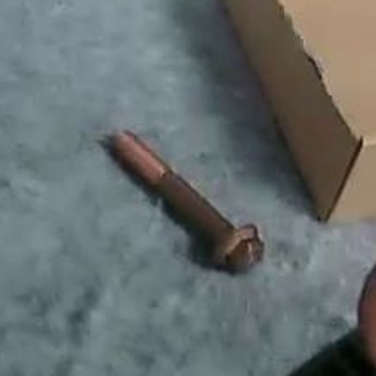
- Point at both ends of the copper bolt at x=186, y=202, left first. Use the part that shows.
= x=112, y=134 and x=254, y=265
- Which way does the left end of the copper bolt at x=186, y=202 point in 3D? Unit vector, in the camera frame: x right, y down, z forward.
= (-0.62, -0.61, 0.49)
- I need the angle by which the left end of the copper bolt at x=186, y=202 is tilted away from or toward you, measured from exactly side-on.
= Away from me by 29 deg
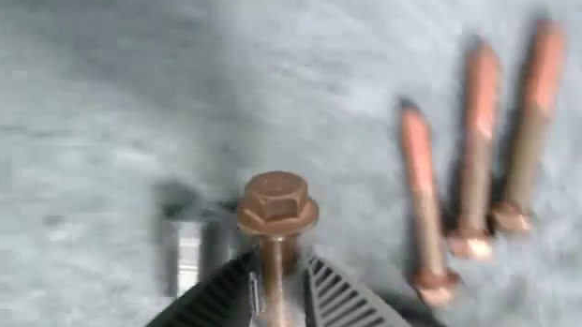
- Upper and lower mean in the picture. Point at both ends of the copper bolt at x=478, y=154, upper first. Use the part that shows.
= x=487, y=43 and x=469, y=258
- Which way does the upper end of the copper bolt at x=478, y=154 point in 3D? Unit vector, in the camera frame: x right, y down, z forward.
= (-0.02, -0.99, -0.13)
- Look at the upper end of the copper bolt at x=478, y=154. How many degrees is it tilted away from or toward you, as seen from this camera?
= Toward me by 6 deg
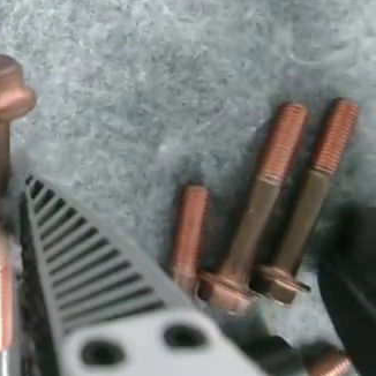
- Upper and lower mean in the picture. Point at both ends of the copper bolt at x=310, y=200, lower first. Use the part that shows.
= x=273, y=299 and x=347, y=99
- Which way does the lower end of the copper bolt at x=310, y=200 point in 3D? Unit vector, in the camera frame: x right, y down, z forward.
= (-0.37, 0.92, -0.11)
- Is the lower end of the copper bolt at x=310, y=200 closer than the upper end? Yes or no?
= Yes
